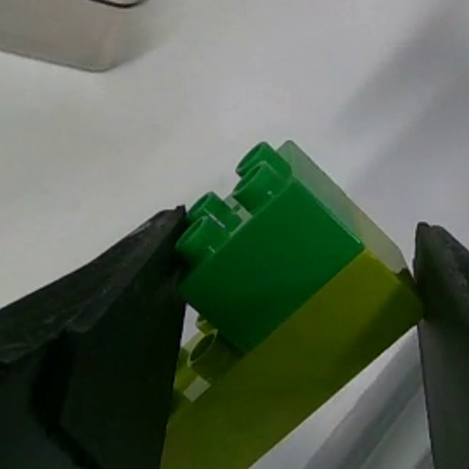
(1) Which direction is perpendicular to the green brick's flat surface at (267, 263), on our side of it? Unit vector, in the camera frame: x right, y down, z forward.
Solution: x=-0.06, y=0.32, z=-0.95
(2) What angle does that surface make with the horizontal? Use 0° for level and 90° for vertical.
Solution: 38°.
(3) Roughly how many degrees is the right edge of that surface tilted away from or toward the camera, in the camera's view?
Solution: 1° toward the camera.
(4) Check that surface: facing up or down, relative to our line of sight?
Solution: Down.
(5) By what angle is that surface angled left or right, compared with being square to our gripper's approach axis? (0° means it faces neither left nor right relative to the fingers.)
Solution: 6° right.
